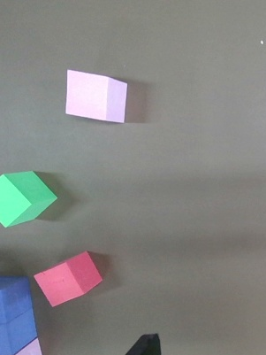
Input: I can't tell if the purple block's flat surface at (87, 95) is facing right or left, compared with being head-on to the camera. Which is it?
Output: Left
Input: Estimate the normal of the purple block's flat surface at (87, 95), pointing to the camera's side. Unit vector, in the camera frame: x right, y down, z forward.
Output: x=-0.40, y=0.15, z=-0.91
